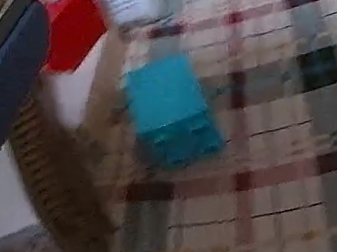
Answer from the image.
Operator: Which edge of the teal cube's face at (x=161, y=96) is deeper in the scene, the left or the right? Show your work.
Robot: Normal (right, down, forward): (-0.31, -0.54, -0.79)
Result: Left.
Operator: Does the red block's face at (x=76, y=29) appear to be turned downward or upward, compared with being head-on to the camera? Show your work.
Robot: Normal (right, down, forward): (0.77, 0.28, -0.57)
Result: Down.
